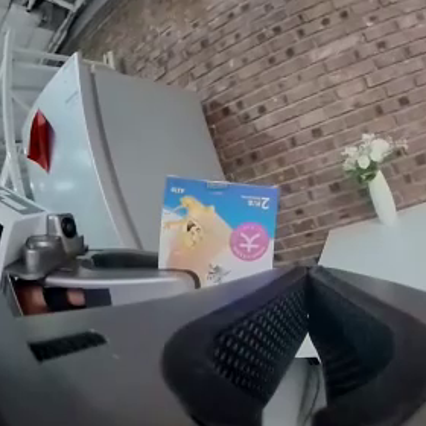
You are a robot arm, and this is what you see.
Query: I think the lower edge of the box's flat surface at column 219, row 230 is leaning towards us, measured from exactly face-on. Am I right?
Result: No.
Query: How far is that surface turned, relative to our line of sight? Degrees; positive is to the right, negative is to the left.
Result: -4
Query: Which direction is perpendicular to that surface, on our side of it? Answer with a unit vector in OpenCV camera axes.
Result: [-0.10, 0.15, -0.98]
